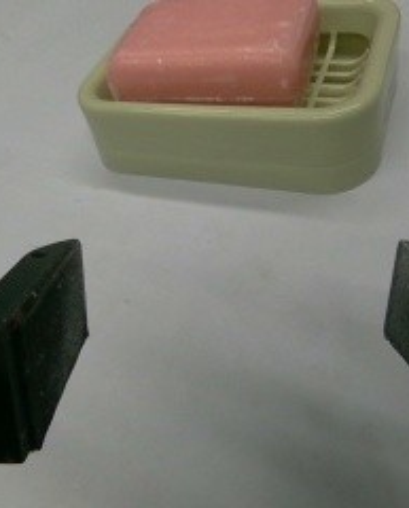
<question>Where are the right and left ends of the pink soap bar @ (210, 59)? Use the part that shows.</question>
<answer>(315, 62) and (106, 57)</answer>
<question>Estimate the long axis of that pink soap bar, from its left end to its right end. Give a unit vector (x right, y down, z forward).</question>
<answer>x=0.92, y=0.18, z=-0.35</answer>
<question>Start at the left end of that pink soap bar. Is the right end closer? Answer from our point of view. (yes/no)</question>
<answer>Yes</answer>
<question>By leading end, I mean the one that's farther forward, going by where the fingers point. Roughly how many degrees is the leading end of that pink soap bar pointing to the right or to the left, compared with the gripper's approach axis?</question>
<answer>66° left</answer>
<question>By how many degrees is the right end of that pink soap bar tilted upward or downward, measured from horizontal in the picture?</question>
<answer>1° down</answer>
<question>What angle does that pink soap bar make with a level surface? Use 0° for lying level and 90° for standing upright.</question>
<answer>2°</answer>
